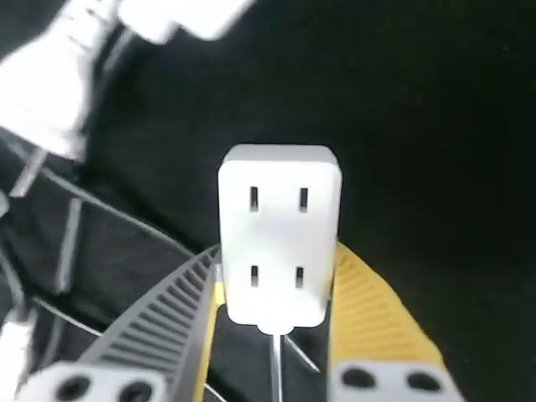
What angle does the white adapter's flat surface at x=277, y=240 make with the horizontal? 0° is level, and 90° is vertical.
4 degrees
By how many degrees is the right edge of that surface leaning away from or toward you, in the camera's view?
3 degrees toward
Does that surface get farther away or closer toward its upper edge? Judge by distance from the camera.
closer
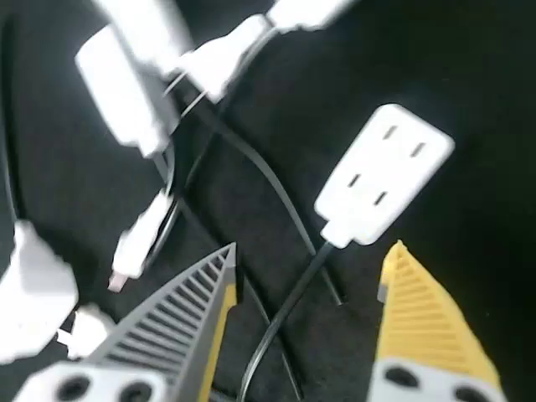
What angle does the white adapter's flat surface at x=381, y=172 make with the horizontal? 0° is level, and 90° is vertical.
4 degrees
